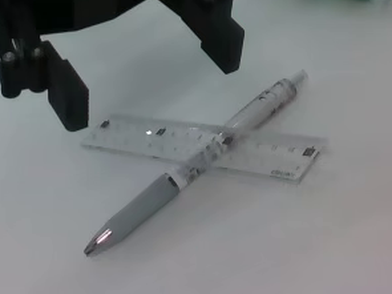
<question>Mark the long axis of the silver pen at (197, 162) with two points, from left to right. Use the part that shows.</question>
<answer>(86, 255) and (305, 72)</answer>
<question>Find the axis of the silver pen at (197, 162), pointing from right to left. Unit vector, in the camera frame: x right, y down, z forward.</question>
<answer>(-0.75, 0.61, -0.26)</answer>
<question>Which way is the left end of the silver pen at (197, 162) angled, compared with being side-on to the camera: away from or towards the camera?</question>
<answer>Towards</answer>
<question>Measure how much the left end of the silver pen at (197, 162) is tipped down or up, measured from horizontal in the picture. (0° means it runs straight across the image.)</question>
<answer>Down by 40°</answer>
